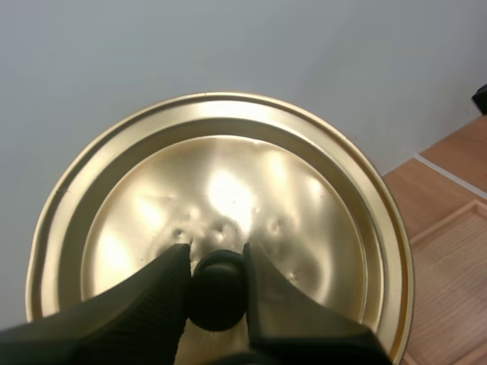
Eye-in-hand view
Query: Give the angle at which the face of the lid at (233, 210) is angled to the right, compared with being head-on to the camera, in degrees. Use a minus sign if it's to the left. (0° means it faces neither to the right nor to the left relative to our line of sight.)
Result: -3
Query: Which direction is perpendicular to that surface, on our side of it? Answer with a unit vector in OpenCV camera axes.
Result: [-0.02, -0.10, -0.99]
